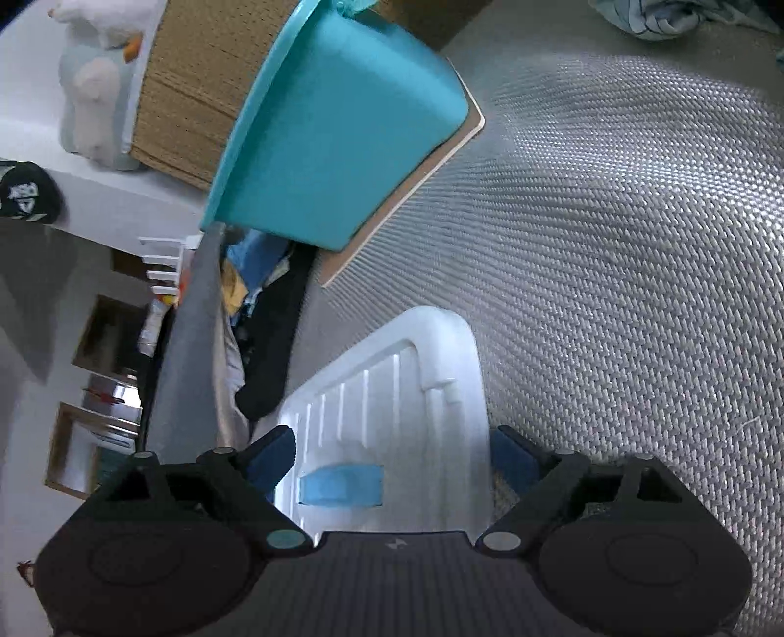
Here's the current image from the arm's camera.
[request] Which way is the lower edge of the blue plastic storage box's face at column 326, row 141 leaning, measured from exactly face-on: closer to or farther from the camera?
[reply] Farther
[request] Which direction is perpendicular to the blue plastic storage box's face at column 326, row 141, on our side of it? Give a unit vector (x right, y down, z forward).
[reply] x=0.10, y=0.88, z=-0.46
